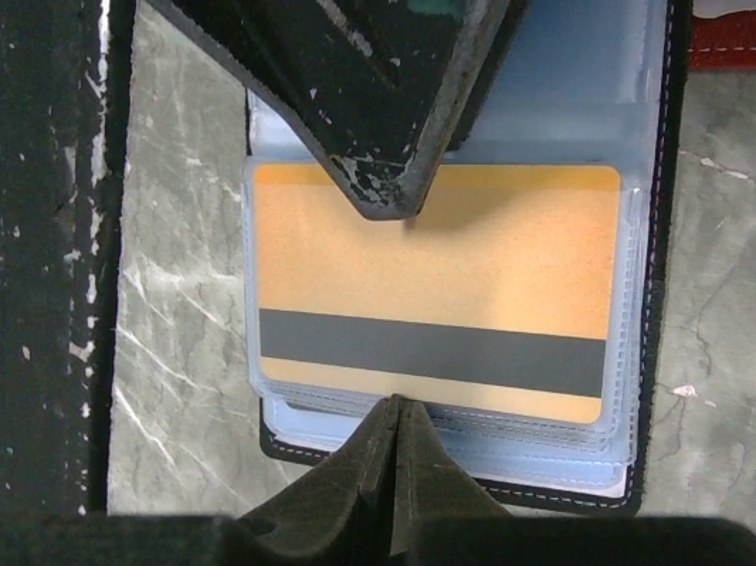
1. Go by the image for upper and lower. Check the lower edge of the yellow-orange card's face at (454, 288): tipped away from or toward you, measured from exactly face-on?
Away from me.
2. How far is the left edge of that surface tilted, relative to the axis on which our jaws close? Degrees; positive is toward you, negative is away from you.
-18
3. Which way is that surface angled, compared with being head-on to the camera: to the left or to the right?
To the left.
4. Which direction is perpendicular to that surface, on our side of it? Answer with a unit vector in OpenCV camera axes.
x=-0.39, y=0.15, z=-0.91
